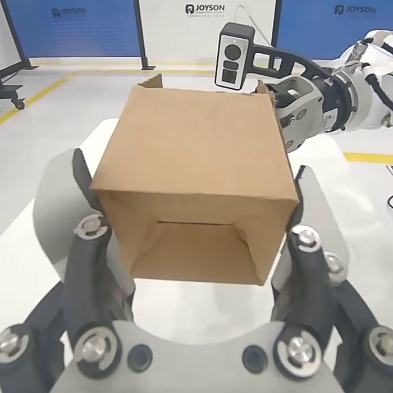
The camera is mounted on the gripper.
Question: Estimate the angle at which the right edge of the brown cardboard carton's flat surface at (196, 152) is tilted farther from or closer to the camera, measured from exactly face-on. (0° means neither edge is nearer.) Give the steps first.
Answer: Normal (right, down, forward): [0.00, -0.60, -0.80]
Result: 0 degrees

